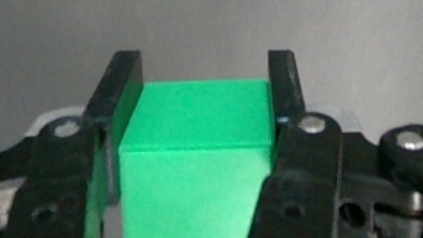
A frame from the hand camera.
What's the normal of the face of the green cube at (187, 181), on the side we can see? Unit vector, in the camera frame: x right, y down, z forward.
x=-0.04, y=0.46, z=-0.89

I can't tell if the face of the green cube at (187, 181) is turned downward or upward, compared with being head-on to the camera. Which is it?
down

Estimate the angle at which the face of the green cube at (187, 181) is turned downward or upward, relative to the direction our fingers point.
1 deg down

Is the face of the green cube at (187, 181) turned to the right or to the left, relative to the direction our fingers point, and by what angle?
0 deg

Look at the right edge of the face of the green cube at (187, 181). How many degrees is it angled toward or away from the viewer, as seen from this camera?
5 deg toward

